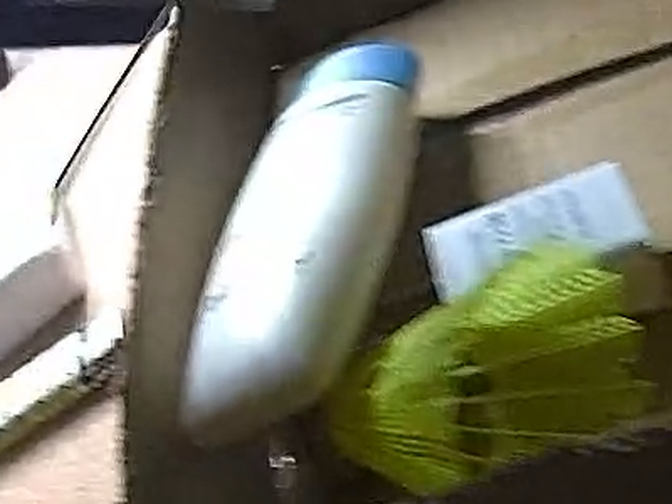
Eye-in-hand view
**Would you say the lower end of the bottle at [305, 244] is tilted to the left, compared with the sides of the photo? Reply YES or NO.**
YES

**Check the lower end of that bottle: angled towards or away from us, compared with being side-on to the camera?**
towards us

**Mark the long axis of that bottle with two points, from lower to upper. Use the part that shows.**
[238, 455] and [384, 38]

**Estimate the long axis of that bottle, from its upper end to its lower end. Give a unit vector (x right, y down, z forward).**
x=-0.20, y=0.66, z=-0.72

